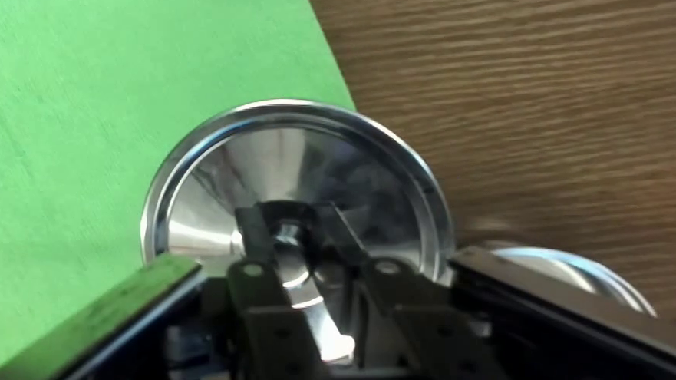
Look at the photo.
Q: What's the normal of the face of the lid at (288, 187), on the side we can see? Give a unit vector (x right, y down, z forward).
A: (0.06, 0.21, -0.98)
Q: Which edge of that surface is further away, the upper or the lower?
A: lower
